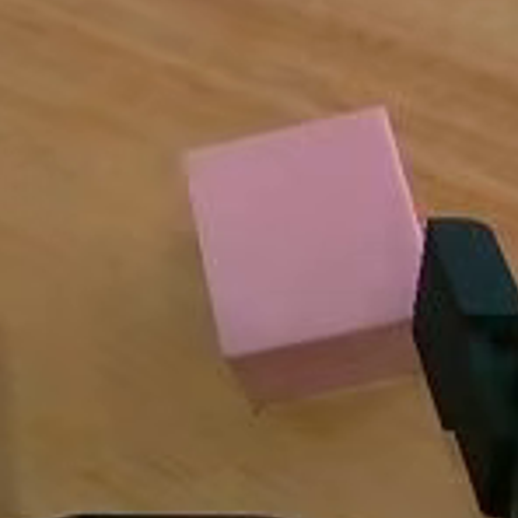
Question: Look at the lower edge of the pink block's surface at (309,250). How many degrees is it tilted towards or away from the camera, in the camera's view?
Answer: 15° towards

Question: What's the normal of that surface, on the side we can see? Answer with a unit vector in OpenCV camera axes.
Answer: x=-0.12, y=-0.25, z=-0.96

